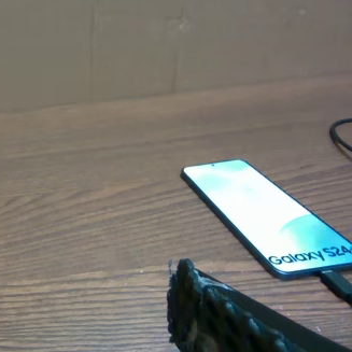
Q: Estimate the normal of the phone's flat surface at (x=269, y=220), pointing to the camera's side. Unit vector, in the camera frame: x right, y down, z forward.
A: x=0.11, y=-0.83, z=-0.55
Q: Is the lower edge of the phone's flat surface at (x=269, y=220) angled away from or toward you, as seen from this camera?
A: toward
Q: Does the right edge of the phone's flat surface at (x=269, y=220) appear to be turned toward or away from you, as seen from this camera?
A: away
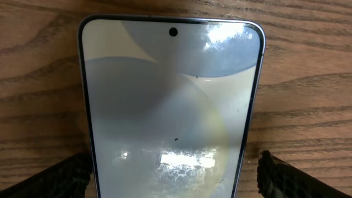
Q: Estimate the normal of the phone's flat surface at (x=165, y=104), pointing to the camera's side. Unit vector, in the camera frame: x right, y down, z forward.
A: x=0.00, y=0.31, z=-0.95
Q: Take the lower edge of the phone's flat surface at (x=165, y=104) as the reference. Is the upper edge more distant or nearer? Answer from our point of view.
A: nearer
